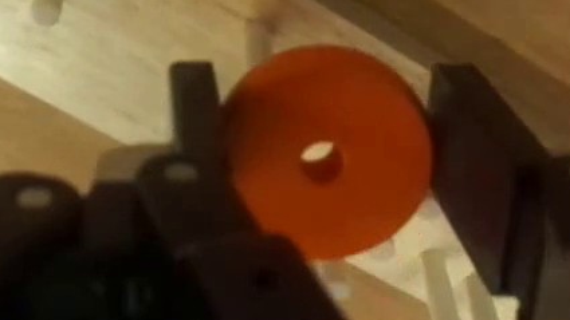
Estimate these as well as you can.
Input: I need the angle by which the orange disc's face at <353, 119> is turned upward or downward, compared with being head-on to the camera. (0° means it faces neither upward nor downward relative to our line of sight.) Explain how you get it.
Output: Normal (right, down, forward): (0.12, 0.23, -0.96)
Result: 11° down.
